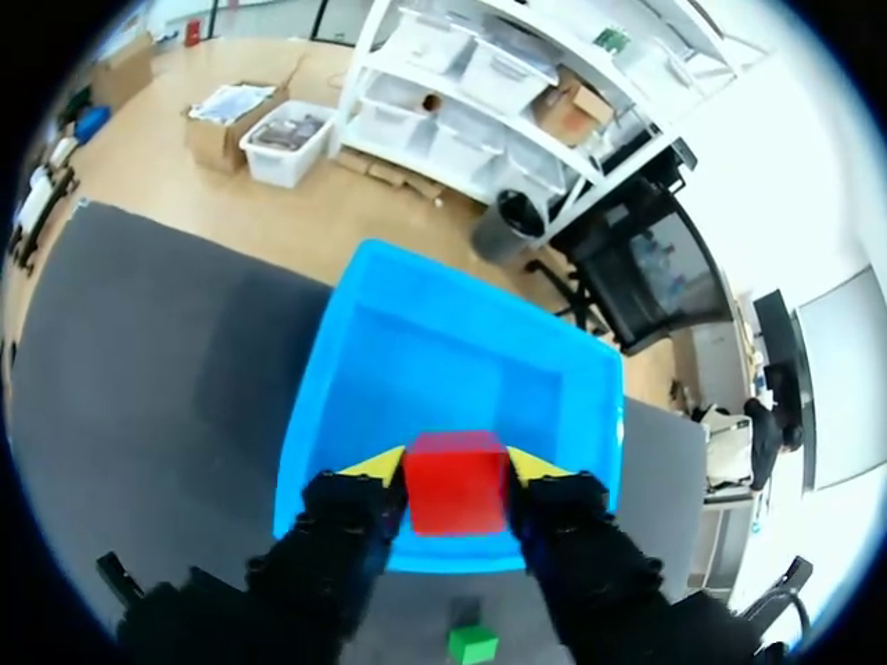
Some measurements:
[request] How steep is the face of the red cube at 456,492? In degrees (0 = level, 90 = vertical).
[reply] 30 degrees.
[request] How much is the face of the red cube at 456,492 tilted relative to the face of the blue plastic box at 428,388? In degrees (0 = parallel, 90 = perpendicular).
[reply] 28 degrees.
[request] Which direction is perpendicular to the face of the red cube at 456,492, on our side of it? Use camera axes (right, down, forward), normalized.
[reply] x=-0.01, y=-0.06, z=-1.00
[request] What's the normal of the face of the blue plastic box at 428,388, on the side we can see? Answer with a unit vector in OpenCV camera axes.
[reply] x=0.41, y=-0.27, z=-0.87
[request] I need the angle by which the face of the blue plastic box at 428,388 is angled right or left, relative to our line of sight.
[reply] 21 degrees right.
